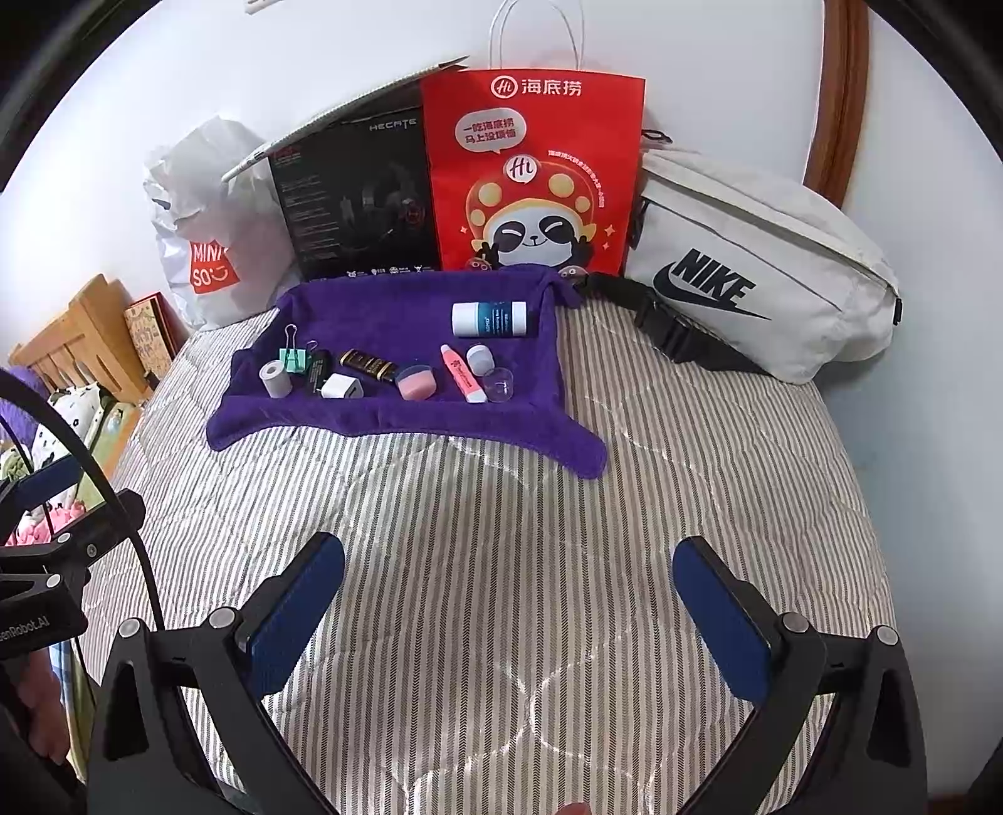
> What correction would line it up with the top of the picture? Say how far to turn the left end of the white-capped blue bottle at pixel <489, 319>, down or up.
turn it up by 2 degrees
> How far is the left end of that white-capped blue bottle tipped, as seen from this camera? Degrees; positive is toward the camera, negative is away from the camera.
-5
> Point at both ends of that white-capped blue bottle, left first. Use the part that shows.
<452, 321> and <526, 318>
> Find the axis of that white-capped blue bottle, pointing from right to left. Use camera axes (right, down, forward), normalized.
[-1.00, 0.02, 0.05]
